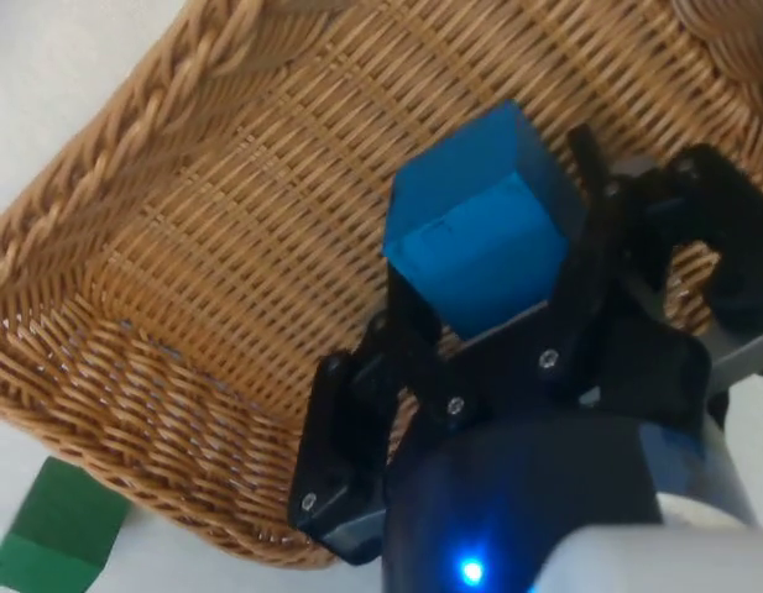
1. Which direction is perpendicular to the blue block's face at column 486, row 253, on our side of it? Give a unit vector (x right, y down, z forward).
(-0.10, 0.54, -0.83)
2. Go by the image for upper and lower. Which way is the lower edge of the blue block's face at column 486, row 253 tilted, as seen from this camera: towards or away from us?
away
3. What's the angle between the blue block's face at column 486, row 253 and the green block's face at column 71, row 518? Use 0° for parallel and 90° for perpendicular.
88°
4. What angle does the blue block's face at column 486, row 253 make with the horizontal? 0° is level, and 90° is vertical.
5°
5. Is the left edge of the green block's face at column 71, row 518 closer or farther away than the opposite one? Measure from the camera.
closer
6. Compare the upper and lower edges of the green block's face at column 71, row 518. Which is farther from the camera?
upper
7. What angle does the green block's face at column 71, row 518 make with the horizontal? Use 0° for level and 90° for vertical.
89°
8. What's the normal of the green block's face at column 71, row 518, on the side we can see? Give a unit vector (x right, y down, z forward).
(0.56, -0.63, -0.53)
